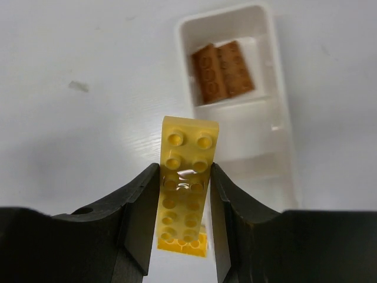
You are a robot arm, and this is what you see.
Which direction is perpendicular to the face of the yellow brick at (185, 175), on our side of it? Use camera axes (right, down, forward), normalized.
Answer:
(-0.03, 0.36, -0.93)
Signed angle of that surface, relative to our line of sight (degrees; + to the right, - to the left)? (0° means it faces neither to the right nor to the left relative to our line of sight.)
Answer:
-2
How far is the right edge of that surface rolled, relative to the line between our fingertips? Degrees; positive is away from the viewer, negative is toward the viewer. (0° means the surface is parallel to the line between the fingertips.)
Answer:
0
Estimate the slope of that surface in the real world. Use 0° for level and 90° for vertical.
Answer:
21°.
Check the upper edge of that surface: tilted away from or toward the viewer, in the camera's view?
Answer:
Toward.
